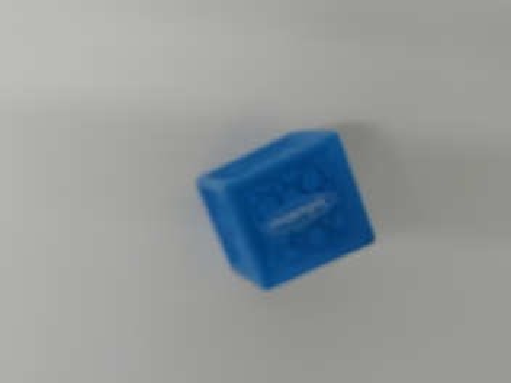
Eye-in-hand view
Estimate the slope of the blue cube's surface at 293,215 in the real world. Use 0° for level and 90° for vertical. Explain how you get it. Normal (right, down, forward): (0.26, 0.05, -0.97)
Up: (0.29, 0.07, -0.95)
Result: 3 degrees
